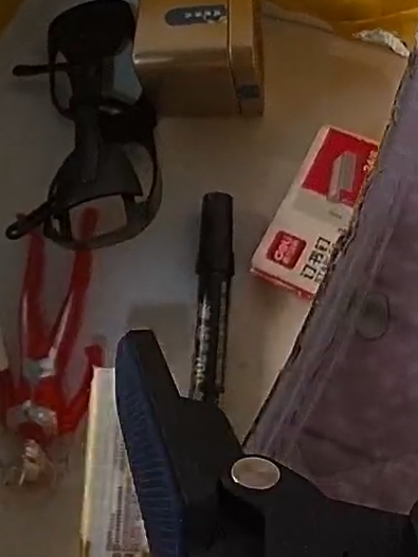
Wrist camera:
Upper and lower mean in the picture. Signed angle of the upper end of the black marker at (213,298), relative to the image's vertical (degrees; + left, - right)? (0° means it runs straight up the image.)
-3
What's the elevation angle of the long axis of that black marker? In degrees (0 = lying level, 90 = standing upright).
2 degrees
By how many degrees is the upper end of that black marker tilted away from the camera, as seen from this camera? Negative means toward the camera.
17
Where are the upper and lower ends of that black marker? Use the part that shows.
(216,191) and (206,403)
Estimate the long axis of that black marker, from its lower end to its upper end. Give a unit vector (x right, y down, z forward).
[0.03, -0.95, 0.32]
